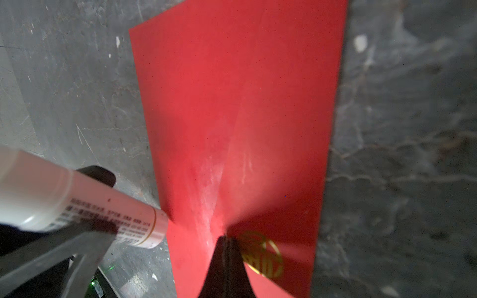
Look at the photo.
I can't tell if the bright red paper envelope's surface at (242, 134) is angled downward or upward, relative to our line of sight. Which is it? downward
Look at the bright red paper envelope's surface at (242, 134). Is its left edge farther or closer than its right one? farther
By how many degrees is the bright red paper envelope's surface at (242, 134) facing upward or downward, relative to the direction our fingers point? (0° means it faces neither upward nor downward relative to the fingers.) upward by 8°
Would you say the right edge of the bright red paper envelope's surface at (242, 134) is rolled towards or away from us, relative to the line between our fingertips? towards us
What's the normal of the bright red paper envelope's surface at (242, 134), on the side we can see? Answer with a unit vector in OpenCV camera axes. (-0.52, 0.26, -0.81)
